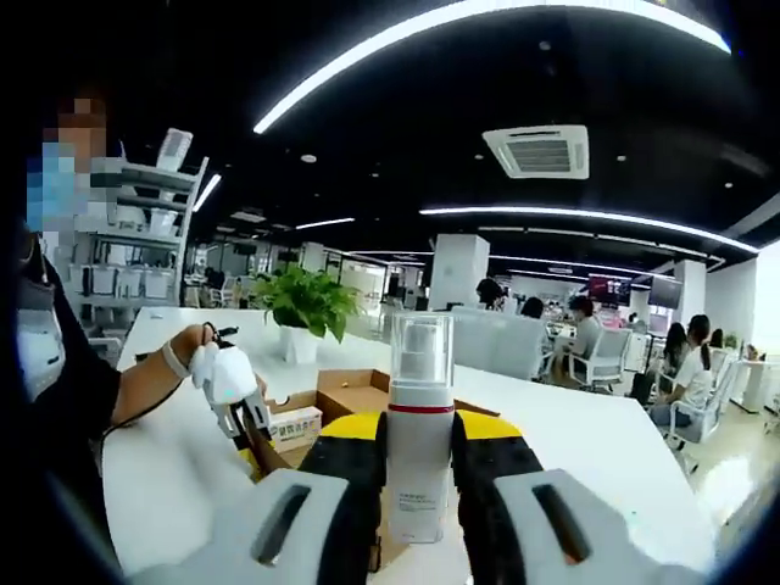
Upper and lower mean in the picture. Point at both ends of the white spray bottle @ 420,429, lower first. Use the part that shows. 416,542 and 422,312
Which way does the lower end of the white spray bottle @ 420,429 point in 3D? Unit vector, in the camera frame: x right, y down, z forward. [-0.03, 0.98, -0.18]
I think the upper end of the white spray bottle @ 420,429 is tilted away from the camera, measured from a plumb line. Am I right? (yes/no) yes
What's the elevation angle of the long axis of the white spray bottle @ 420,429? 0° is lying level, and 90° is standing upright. 77 degrees
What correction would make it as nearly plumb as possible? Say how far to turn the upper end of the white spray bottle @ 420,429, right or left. turn it right by 8 degrees
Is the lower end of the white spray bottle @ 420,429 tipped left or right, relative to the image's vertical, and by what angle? left by 1 degree
